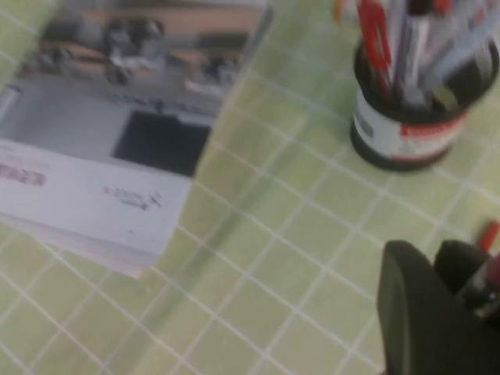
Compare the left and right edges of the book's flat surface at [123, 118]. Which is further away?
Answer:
left
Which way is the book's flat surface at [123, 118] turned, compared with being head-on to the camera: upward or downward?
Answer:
up
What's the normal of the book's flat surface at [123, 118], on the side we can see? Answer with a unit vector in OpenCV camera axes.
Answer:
(-0.12, -0.41, -0.90)
